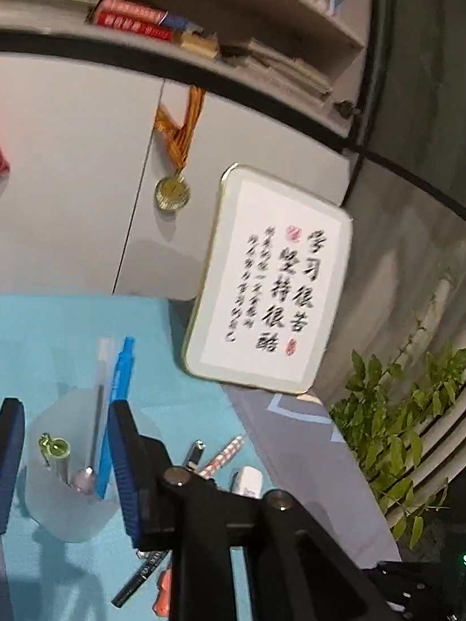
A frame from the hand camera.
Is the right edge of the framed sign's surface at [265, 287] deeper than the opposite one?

yes

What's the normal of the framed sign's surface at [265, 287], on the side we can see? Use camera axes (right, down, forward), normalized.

[0.38, 0.18, -0.91]

